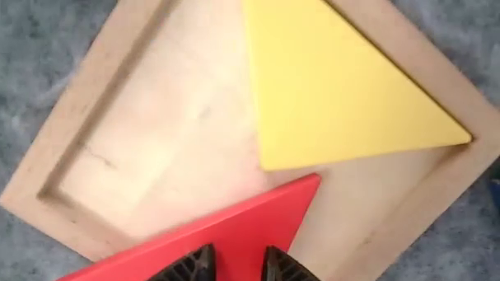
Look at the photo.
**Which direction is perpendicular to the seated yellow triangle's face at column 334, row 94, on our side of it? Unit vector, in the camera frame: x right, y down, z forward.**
(0.02, 0.18, -0.98)

